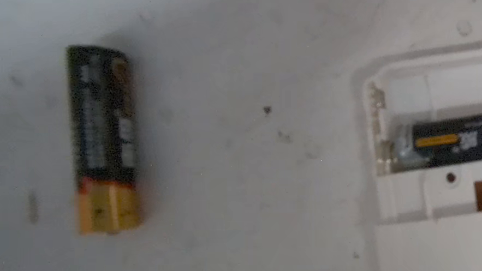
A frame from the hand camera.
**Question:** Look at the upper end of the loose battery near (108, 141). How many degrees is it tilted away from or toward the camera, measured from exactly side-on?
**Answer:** away by 3°

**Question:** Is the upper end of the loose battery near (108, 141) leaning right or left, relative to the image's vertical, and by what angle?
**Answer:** left by 1°

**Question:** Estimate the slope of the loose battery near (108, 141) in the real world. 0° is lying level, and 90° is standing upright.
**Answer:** 3°

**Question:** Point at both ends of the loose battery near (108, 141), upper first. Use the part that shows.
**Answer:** (106, 47) and (110, 234)

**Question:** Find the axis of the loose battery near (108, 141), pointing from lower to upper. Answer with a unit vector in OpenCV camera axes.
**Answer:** (0.00, -1.00, 0.07)

